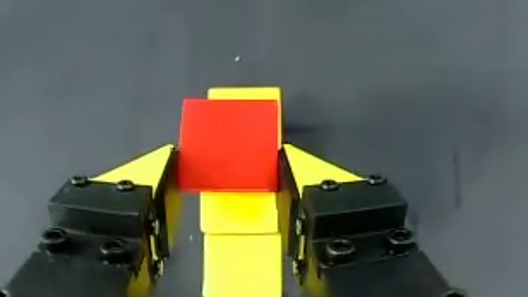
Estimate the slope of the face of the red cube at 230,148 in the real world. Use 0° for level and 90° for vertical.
4°
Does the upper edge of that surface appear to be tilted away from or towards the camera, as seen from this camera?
Away
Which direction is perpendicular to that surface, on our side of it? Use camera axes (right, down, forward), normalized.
x=0.03, y=-0.17, z=-0.99
